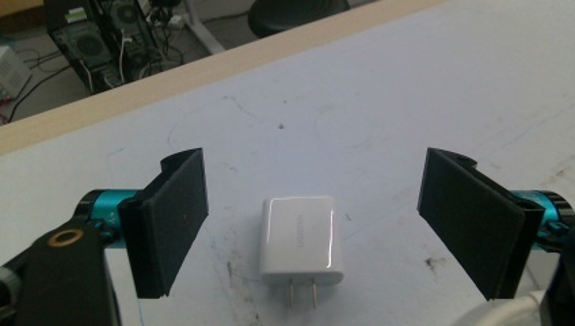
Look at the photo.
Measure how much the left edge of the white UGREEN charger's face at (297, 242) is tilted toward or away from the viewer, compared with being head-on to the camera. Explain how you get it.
Normal (right, down, forward): (-0.06, -0.64, -0.76)
Result: 2° away

